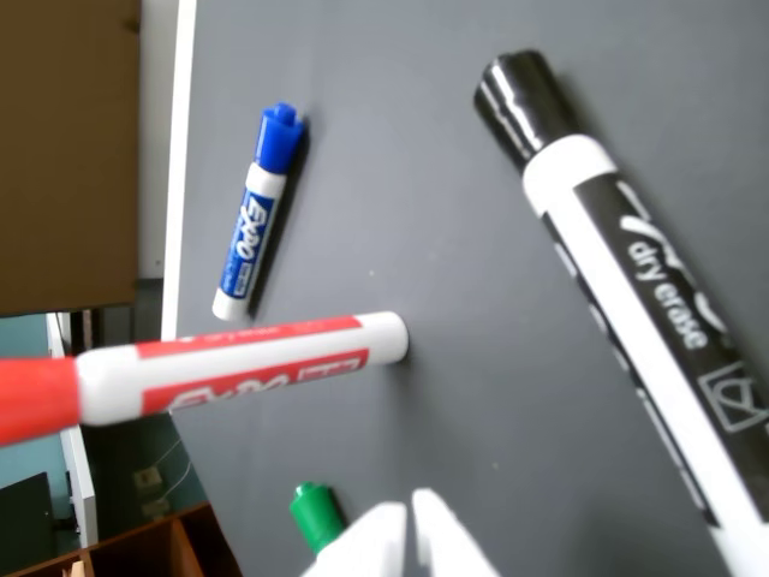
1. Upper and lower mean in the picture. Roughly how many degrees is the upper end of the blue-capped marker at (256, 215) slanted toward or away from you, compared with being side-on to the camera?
Toward me by 33°.
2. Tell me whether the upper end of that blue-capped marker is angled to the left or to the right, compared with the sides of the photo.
To the right.
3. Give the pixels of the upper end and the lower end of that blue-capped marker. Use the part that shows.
(285, 103) and (227, 320)
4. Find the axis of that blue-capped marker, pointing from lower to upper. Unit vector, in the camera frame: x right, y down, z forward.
x=0.40, y=-0.74, z=-0.55
